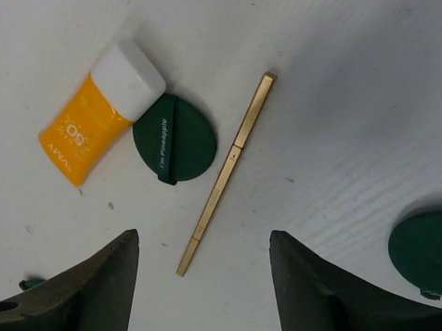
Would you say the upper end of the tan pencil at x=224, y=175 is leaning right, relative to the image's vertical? Yes.
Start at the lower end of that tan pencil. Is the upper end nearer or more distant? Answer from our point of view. Nearer.
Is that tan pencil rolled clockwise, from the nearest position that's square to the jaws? Yes.
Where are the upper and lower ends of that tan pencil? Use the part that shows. x=271, y=73 and x=179, y=275
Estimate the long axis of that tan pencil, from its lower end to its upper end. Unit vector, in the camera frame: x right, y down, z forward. (0.34, -0.77, -0.54)
